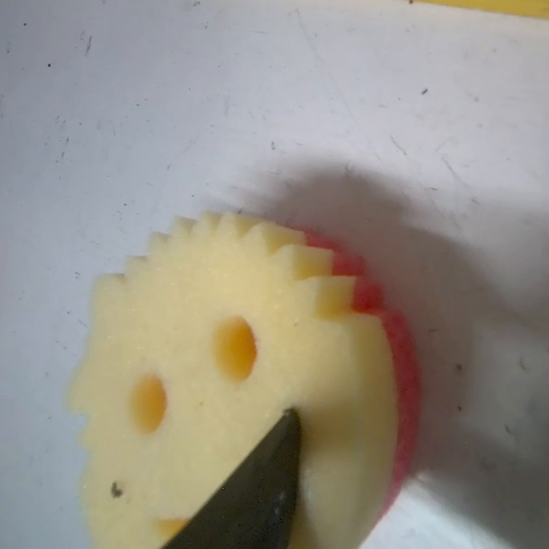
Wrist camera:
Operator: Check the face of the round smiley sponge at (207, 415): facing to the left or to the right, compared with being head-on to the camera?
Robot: left
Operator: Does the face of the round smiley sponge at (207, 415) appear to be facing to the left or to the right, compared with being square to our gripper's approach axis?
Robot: left
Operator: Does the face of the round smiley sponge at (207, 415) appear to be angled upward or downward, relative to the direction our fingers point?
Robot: up
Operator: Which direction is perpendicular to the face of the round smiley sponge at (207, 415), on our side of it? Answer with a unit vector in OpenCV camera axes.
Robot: x=-0.71, y=-0.05, z=-0.70
